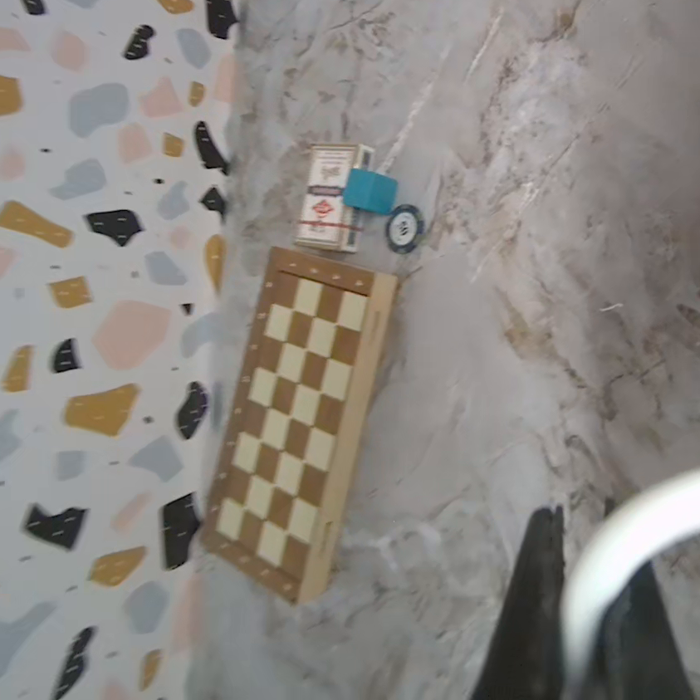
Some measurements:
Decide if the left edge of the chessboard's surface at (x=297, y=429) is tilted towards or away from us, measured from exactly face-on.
away from us
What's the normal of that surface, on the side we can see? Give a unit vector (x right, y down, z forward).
x=-0.69, y=-0.01, z=-0.73
